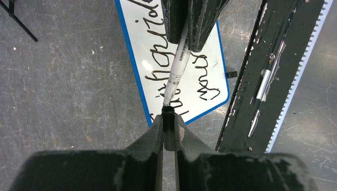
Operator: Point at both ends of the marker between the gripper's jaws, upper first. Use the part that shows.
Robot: (190,23) and (166,106)
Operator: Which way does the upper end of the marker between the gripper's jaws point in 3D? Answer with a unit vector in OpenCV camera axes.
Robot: [0.23, -0.82, -0.52]
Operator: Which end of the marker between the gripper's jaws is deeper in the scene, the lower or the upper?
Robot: The lower end
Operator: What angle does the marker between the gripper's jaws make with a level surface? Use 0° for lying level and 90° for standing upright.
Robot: 19 degrees
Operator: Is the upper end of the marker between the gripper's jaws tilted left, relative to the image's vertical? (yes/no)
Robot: No
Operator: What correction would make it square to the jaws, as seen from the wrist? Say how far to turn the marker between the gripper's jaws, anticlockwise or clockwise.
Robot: Turn it anticlockwise by 15 degrees
